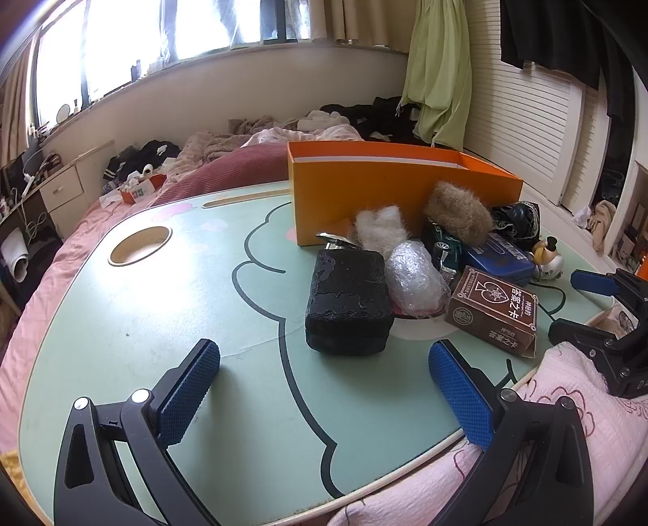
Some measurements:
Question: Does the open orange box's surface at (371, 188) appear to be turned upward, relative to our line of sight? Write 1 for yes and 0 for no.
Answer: 0

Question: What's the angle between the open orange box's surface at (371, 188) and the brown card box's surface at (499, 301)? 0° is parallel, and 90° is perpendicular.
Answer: 89°

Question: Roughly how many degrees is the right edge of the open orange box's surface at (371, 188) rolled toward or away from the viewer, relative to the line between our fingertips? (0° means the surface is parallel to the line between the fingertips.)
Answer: 7° away

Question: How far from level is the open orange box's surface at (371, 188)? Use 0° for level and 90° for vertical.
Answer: 90°

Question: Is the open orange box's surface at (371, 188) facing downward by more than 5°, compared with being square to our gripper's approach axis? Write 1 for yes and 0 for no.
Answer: 1

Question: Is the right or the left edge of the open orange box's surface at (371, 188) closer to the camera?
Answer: left

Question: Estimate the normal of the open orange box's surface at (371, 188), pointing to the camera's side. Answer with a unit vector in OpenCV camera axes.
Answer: [0.13, 0.58, -0.80]

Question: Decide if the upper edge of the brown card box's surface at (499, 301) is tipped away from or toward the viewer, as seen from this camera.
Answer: away

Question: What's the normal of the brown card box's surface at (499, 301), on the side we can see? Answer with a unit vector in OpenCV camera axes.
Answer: [-0.05, -0.81, -0.58]

